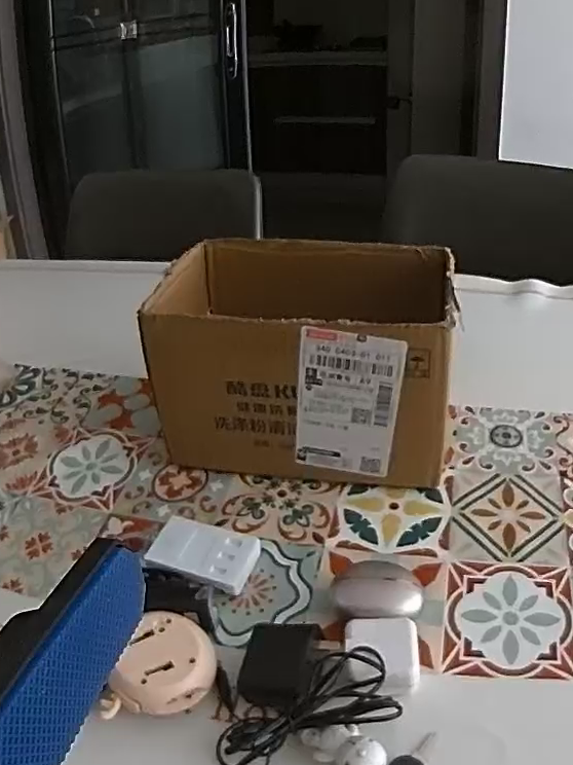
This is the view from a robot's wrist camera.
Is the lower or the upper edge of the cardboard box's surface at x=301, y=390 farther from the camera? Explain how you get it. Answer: Normal (right, down, forward): x=-0.22, y=0.56, z=-0.80
Result: The lower edge
